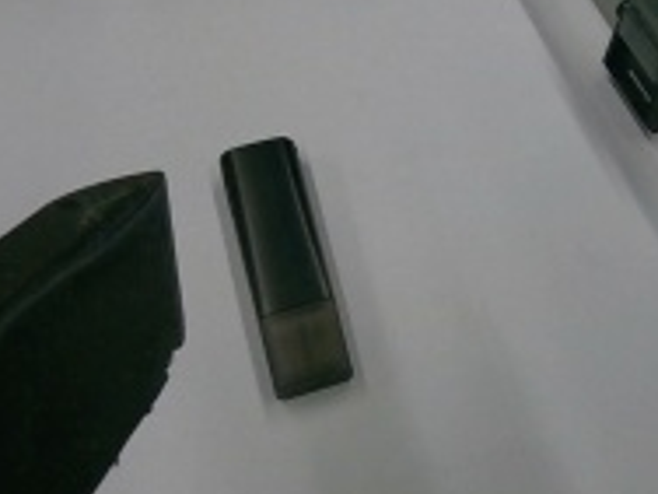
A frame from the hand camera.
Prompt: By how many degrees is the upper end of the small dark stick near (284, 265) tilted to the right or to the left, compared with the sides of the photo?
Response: Left by 15°.

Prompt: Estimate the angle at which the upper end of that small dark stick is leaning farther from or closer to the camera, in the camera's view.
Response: Farther by 28°.

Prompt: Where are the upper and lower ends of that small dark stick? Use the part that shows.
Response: (251, 143) and (318, 389)

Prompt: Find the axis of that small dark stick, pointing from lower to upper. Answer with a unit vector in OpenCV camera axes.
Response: [-0.26, -0.84, 0.47]

